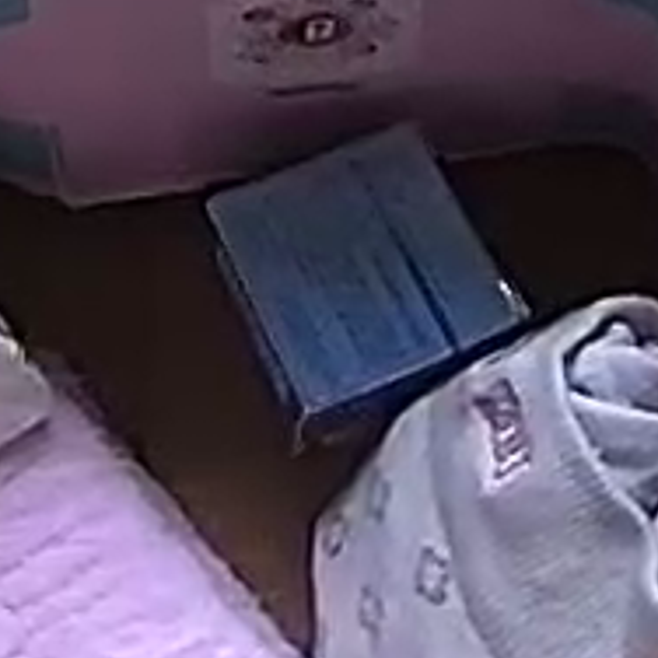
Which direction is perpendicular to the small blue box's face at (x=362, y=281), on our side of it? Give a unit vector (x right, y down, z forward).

x=-0.04, y=-0.22, z=-0.97

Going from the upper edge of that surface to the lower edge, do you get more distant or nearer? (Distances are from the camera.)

Nearer.

